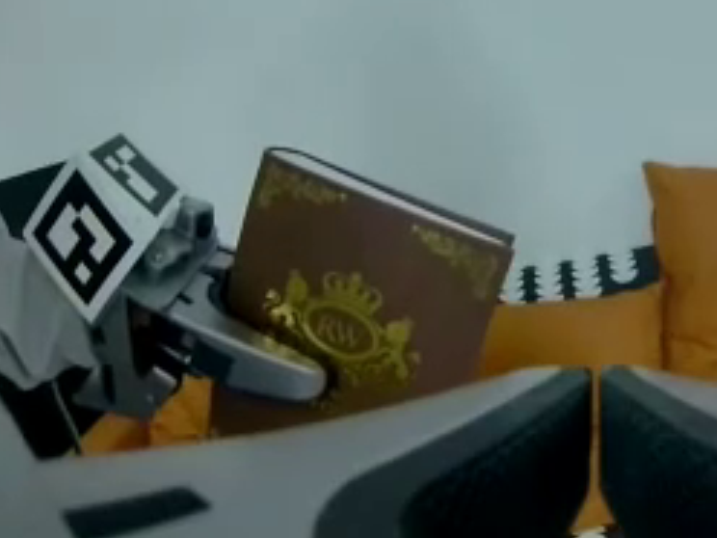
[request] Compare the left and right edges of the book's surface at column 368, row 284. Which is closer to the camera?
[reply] Right
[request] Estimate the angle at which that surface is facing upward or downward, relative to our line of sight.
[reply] Down by 20°
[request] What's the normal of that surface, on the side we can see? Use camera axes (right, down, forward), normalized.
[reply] x=-0.38, y=0.29, z=-0.88
